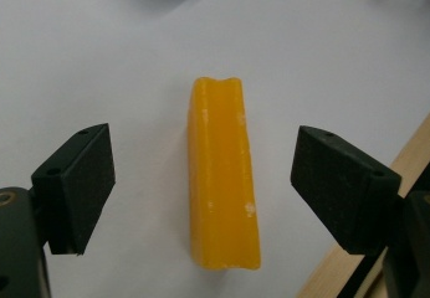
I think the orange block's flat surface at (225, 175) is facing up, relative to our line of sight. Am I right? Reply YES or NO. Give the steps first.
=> Normal (right, down, forward): x=0.10, y=-0.31, z=-0.94
Result: YES
